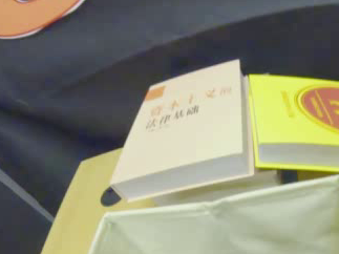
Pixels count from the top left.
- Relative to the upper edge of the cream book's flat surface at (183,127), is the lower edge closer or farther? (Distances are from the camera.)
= Closer.
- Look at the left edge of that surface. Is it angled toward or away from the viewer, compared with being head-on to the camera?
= Away.
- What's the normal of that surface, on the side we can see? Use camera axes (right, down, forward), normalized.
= x=-0.46, y=-0.77, z=-0.45
